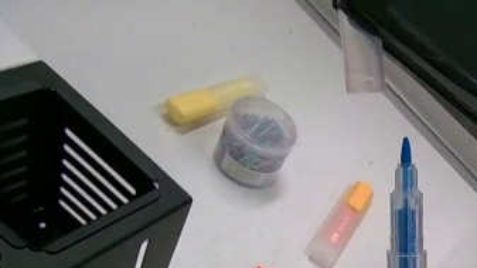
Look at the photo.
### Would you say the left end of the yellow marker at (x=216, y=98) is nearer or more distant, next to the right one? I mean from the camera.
nearer

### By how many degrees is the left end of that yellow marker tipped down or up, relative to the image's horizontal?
down by 20 degrees

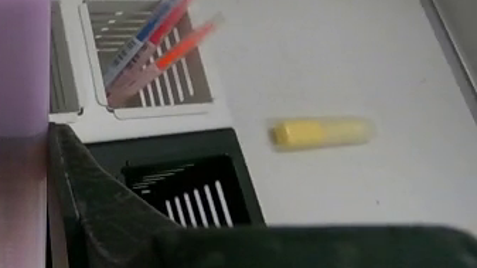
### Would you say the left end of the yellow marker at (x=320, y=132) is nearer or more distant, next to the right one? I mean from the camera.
nearer

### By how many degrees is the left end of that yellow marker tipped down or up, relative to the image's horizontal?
down by 4 degrees

